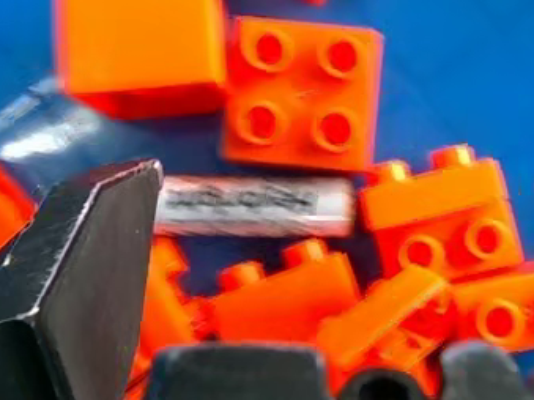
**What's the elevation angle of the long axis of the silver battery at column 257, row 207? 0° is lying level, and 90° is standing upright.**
0 deg

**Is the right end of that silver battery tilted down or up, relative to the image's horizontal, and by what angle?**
0 deg

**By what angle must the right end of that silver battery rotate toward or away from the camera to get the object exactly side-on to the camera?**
turn it away from the camera by 4 deg

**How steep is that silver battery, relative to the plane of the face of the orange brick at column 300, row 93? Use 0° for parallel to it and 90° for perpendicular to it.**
2 deg

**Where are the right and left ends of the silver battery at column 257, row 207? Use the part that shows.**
column 355, row 207 and column 156, row 207

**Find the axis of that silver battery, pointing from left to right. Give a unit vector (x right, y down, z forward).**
[1.00, 0.01, -0.05]

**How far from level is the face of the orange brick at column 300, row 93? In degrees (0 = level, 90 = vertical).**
6 deg

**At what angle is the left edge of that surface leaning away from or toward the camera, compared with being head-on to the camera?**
away from the camera by 2 deg

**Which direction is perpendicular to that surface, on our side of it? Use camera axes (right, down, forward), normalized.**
[-0.08, 0.03, -1.00]

